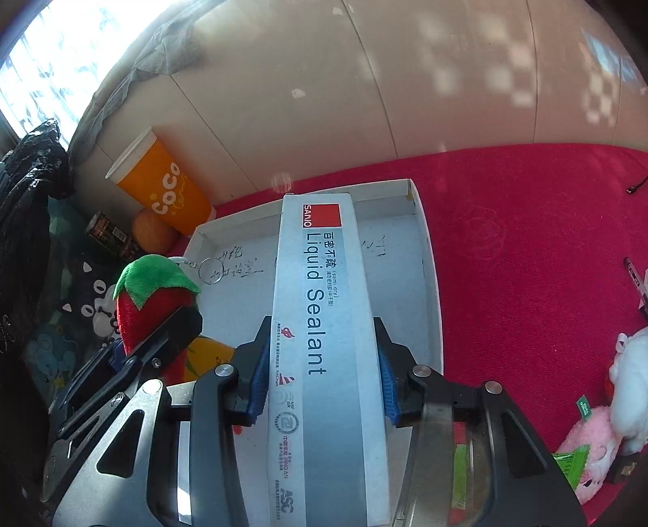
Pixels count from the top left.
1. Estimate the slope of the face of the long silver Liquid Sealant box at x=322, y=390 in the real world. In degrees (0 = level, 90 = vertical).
25°
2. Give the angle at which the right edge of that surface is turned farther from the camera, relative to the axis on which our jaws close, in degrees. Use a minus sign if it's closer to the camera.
2
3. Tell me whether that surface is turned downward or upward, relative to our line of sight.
up
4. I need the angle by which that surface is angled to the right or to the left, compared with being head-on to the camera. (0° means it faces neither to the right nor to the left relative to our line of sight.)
2° right
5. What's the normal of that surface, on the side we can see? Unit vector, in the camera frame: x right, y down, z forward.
[0.04, -0.68, -0.73]
